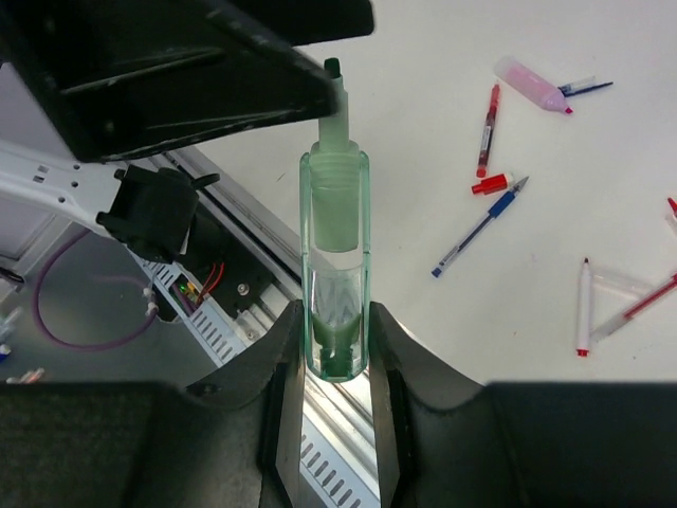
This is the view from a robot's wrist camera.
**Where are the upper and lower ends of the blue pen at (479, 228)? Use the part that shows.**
(528, 177) and (433, 274)

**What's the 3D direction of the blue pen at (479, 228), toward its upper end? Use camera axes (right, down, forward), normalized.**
x=0.70, y=-0.71, z=-0.03

